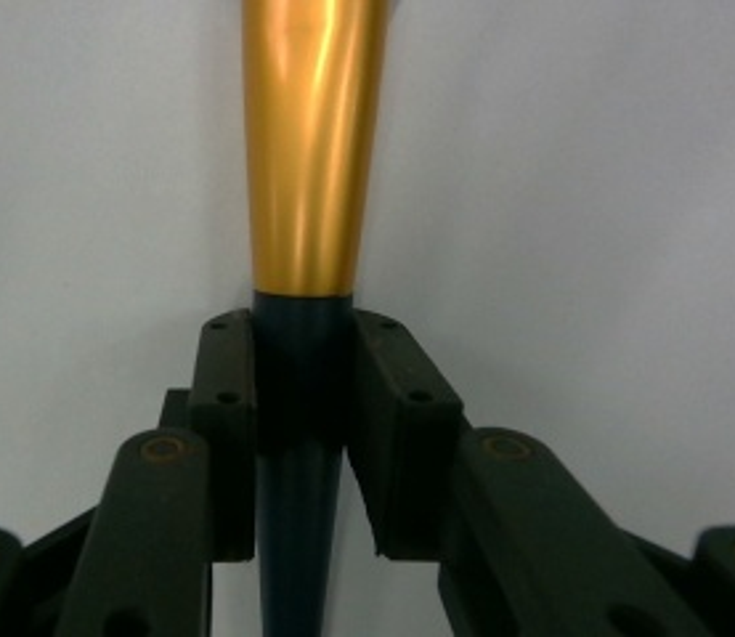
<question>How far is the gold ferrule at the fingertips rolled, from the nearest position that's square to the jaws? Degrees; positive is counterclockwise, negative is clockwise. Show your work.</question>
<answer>Ends: upper (311, 0); lower (304, 296)
Axis, lower to upper (right, down, forward): [0.06, -0.95, -0.29]
Fingers: [-0.19, -0.30, 0.94]
Result: 0</answer>
